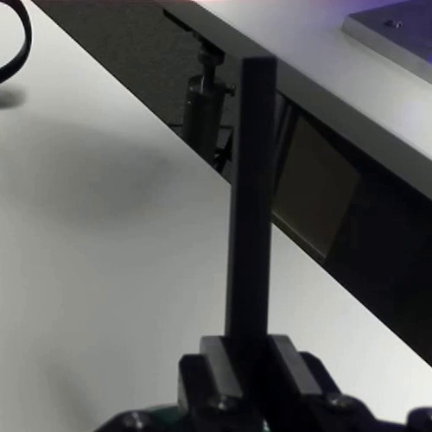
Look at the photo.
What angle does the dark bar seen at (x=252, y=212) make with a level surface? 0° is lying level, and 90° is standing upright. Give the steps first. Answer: Ends: upper (x=256, y=57); lower (x=247, y=355)
Axis, lower to upper (right, down, forward): [0.01, -1.00, 0.10]
Up: [0.15, -0.76, -0.63]
Result: 44°
